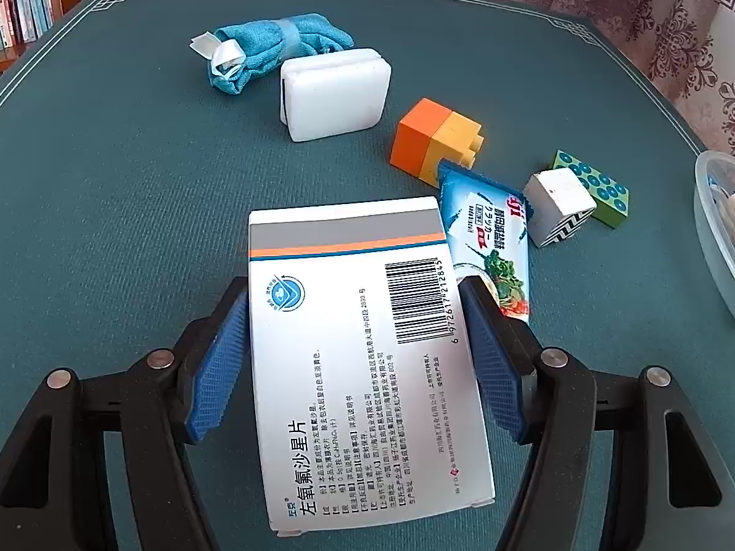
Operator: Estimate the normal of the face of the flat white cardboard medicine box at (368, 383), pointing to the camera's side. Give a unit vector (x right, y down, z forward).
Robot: [0.09, -0.30, -0.95]
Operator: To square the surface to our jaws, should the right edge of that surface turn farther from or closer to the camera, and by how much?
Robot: Turn it closer to the camera by 3°
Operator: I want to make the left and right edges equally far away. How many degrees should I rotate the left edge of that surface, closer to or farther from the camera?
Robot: Turn it farther from the camera by 5°
